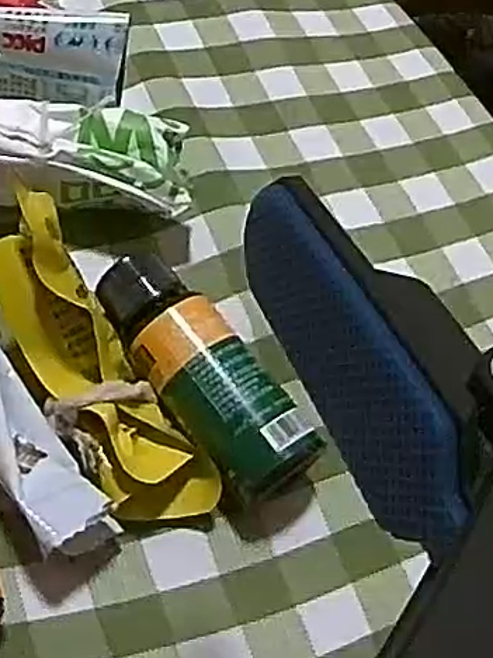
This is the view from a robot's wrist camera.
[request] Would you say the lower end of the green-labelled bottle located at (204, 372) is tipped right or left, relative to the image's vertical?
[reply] right
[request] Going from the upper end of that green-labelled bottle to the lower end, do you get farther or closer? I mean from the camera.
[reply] closer
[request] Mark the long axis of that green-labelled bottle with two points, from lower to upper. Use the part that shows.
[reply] (294, 479) and (114, 263)
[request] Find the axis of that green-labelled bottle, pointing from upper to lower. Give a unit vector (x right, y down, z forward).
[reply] x=0.63, y=0.71, z=-0.32
